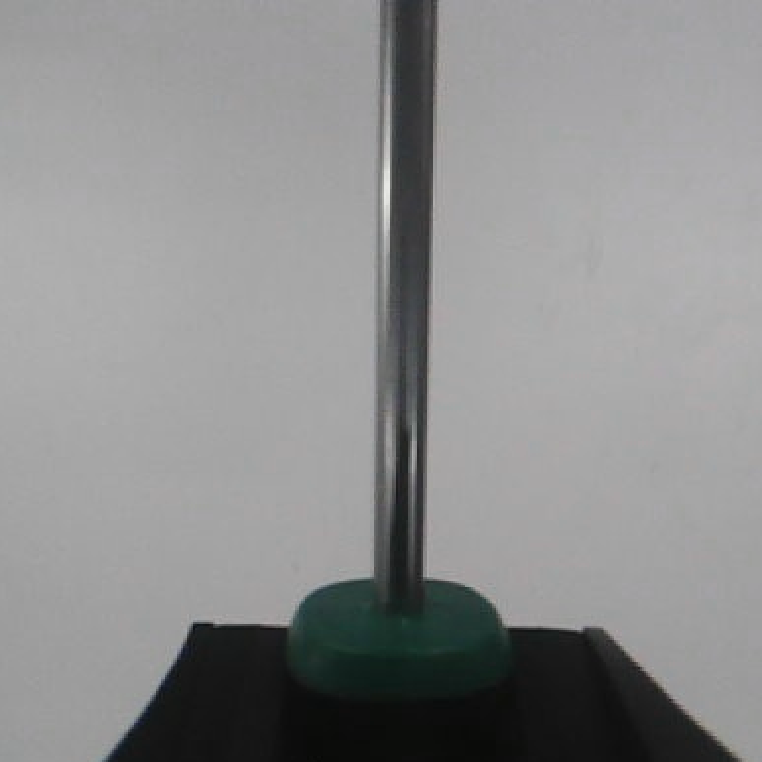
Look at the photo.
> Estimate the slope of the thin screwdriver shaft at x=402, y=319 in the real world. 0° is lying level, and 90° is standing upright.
24 degrees
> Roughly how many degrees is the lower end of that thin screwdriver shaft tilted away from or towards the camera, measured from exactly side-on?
away by 1 degree
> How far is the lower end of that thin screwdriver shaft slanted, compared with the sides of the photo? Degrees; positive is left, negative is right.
1
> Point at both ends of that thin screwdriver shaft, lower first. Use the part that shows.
x=399, y=611 and x=406, y=0
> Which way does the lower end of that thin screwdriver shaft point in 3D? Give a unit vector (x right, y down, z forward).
x=-0.01, y=1.00, z=0.08
